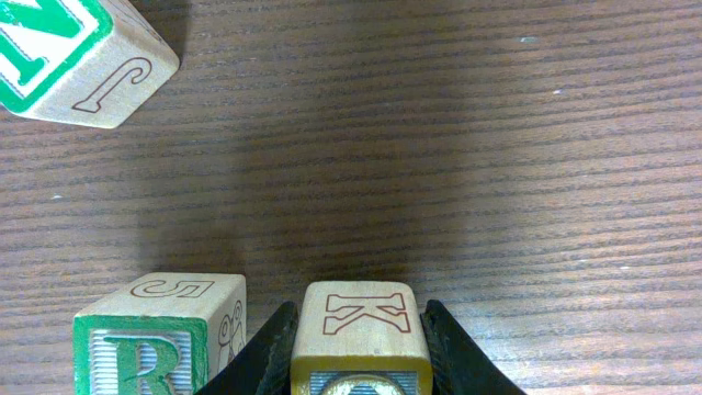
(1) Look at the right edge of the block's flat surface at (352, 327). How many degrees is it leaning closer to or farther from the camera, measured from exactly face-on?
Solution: Farther from the camera by 1 degree.
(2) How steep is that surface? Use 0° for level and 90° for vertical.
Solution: 78 degrees.
